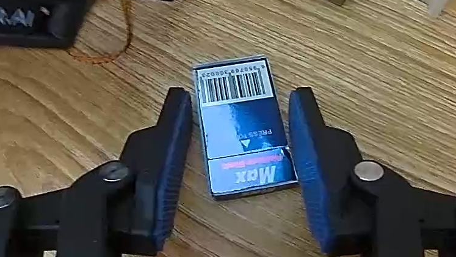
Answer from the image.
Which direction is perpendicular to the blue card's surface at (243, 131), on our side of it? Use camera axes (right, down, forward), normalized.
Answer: (-0.06, -0.33, -0.94)
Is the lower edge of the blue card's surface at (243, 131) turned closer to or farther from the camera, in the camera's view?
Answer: Closer
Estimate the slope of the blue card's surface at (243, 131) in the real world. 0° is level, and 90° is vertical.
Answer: 2 degrees
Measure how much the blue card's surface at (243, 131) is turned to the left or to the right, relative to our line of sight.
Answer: Left by 1 degree
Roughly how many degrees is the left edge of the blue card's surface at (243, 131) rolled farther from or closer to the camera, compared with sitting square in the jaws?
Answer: Farther by 2 degrees
